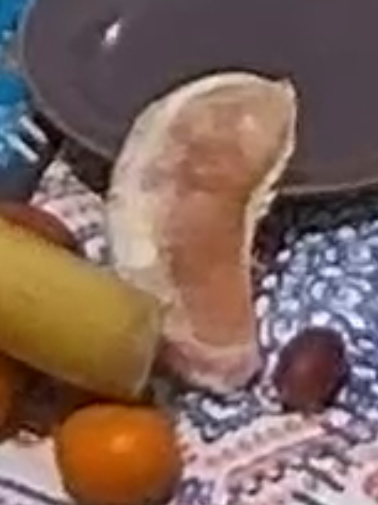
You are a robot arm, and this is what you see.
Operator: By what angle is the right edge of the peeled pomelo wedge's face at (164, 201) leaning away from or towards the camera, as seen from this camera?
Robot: 4° away from the camera.
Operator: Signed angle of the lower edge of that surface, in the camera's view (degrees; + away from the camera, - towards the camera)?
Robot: -13
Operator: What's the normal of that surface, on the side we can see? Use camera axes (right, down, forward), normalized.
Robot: (0.09, -0.19, -0.98)
